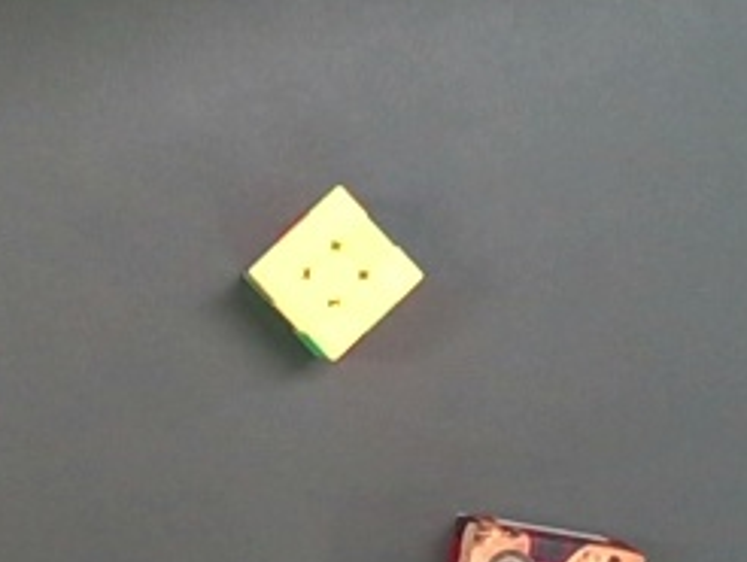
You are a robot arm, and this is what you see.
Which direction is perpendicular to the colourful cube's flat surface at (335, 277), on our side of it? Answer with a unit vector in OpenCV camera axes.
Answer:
[0.15, -0.03, -0.99]
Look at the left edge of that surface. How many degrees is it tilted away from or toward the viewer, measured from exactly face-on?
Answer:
7° toward the viewer
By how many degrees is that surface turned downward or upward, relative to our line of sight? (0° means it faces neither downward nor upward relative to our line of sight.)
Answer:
2° upward
